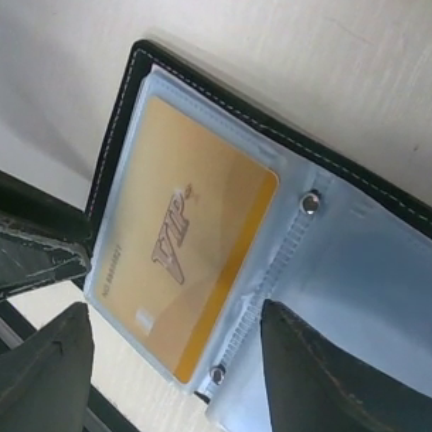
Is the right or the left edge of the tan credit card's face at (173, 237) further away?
the left edge
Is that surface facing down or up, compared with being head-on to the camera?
down
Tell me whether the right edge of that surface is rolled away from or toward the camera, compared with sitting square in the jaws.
toward the camera
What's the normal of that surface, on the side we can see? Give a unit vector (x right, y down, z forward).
x=-0.58, y=0.18, z=-0.79
